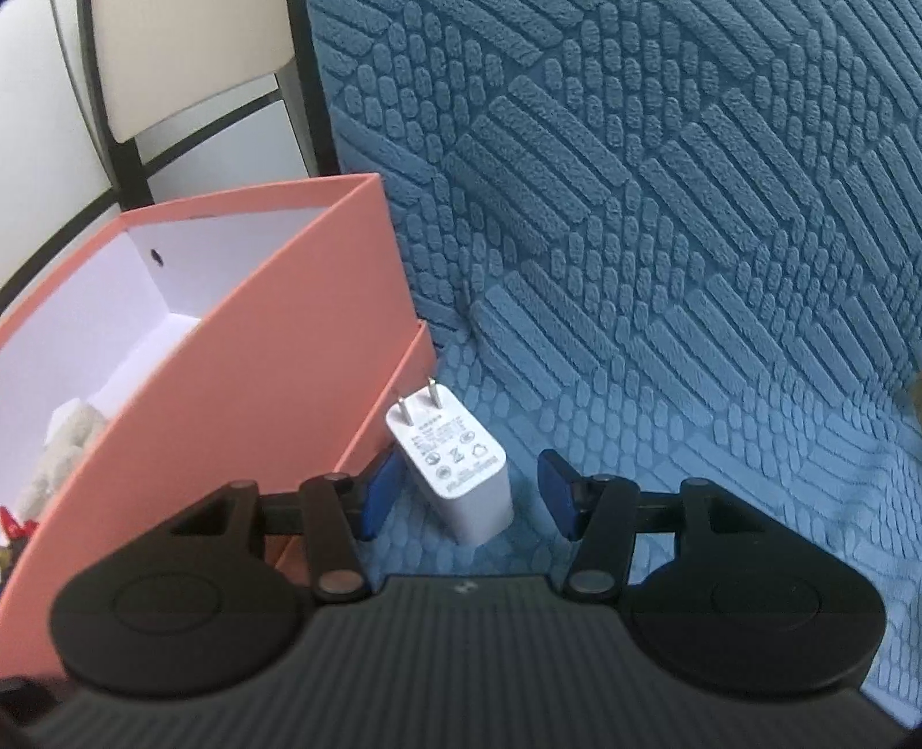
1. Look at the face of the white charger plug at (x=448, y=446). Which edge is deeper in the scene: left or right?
Left.
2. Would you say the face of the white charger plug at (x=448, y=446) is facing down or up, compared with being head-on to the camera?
Up.
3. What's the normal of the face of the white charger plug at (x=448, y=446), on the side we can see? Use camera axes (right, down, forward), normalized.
x=-0.16, y=-0.66, z=-0.74
